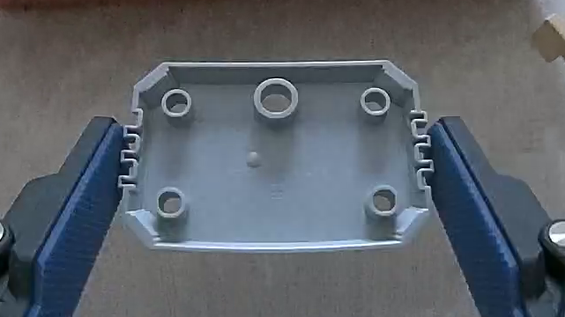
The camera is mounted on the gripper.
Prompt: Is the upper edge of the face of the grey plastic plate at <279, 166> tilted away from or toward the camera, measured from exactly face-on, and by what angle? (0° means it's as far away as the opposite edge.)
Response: Away by 11°.

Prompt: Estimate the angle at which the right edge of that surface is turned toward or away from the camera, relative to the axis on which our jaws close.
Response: Toward by 1°.

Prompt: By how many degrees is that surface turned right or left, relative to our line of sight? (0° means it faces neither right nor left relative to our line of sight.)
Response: Right by 1°.

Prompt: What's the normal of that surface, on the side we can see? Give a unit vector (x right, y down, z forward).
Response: x=0.02, y=-0.20, z=-0.98

